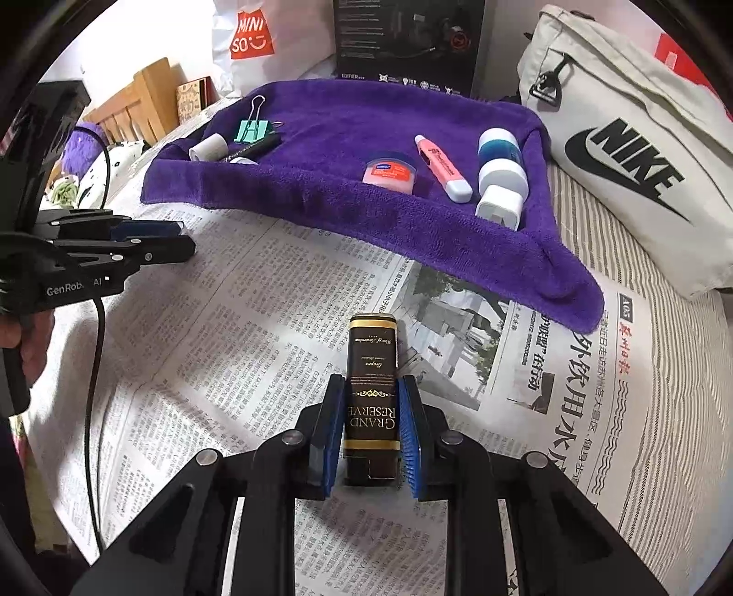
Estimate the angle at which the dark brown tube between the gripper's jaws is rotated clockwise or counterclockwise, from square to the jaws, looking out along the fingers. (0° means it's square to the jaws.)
0 degrees
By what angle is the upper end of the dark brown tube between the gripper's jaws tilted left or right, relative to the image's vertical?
0 degrees
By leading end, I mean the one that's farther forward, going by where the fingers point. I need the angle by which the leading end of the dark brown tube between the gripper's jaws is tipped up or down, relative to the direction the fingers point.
46 degrees up
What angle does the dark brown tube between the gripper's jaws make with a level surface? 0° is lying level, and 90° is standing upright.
0 degrees
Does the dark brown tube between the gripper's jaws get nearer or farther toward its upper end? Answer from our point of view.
farther
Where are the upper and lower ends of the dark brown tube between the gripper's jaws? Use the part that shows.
371,313 and 371,485
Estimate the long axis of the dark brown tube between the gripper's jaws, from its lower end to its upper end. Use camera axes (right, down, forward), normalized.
(0.01, -0.85, 0.53)
